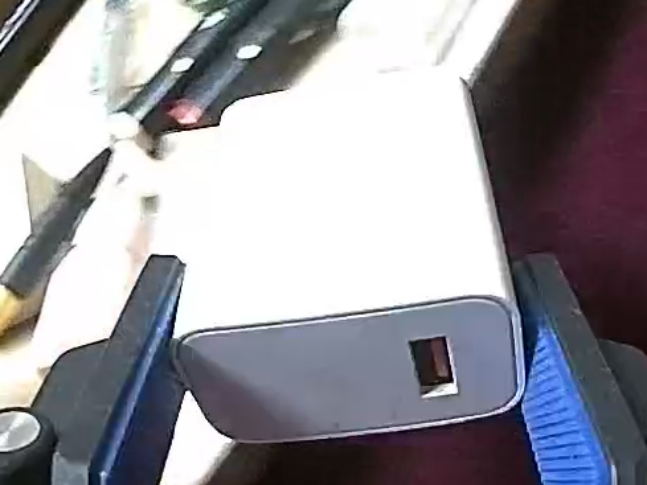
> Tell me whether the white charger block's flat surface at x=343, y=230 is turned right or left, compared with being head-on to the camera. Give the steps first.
Normal (right, down, forward): (-0.18, -0.70, -0.70)
Result: left
